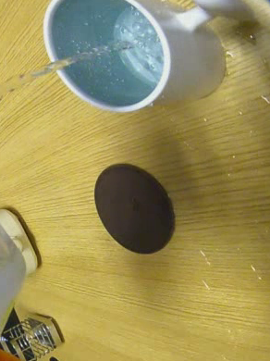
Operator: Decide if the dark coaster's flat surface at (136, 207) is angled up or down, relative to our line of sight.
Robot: down
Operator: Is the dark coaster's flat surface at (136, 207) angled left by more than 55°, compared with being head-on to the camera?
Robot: no
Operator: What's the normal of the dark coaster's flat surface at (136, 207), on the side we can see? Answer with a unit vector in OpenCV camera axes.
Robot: x=-0.55, y=0.30, z=-0.78
